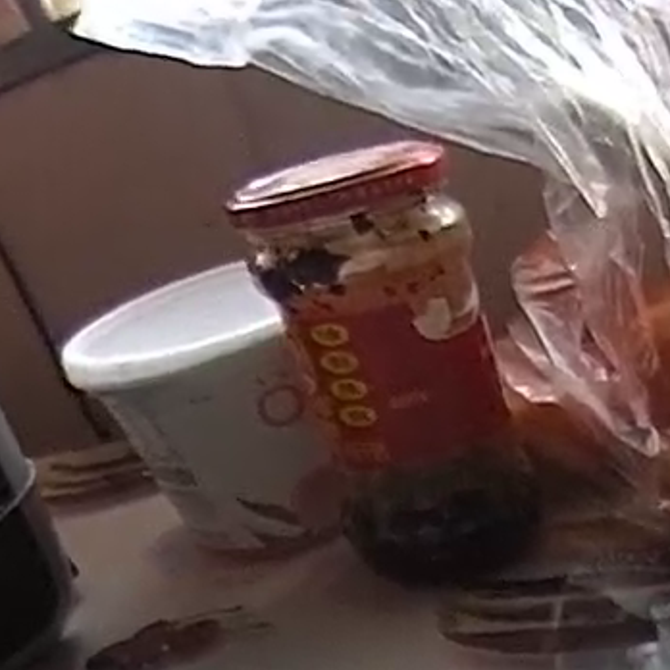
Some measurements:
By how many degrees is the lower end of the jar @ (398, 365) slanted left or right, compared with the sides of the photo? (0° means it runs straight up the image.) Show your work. Ends: lower (458, 578); upper (331, 156)
Result: 17 degrees right
